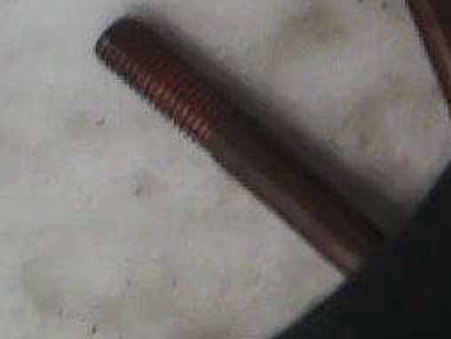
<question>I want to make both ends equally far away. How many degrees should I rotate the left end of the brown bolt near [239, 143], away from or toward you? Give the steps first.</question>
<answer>Ends: left [106, 29]; right [368, 256]
Axis, right to left (right, down, forward): [-0.74, -0.66, 0.09]
Result: Turn it toward me by 6 degrees.</answer>
